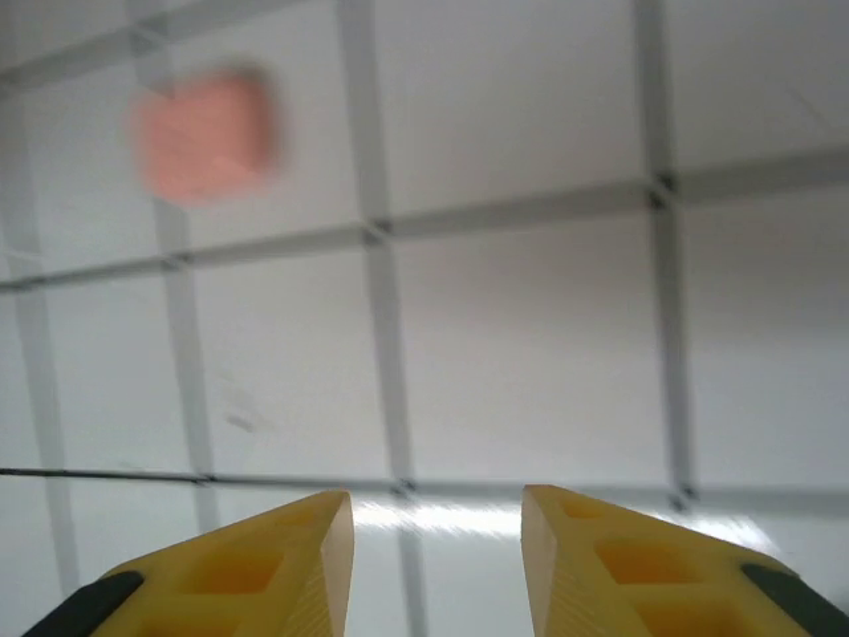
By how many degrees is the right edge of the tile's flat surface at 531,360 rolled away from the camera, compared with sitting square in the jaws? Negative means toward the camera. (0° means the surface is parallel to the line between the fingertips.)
-19
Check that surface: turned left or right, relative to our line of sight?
left
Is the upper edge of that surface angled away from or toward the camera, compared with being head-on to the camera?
toward
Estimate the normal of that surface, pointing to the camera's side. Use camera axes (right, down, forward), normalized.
(-0.34, 0.08, -0.94)
